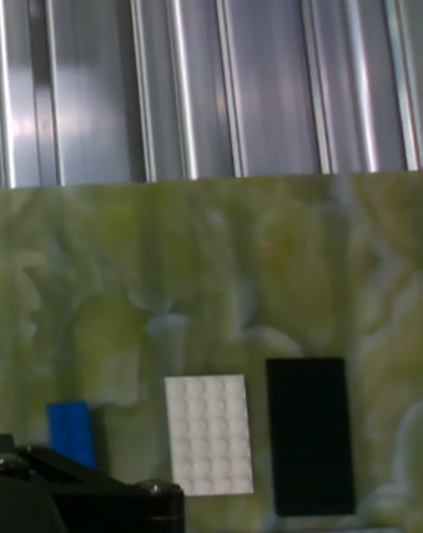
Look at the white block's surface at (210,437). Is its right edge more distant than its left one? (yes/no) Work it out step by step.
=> Normal (right, down, forward): x=0.36, y=-0.11, z=-0.93
Result: Yes.
